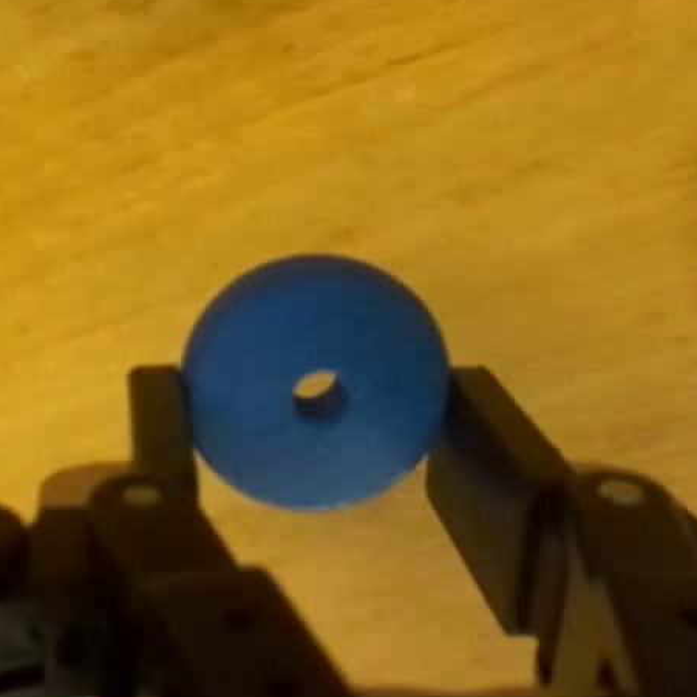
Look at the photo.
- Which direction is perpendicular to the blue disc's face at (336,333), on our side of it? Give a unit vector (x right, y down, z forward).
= [0.15, 0.16, -0.98]
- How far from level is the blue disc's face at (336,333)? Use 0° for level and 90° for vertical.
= 17 degrees
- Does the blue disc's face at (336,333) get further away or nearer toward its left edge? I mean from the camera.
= nearer
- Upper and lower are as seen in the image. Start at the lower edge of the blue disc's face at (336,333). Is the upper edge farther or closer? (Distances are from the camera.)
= closer
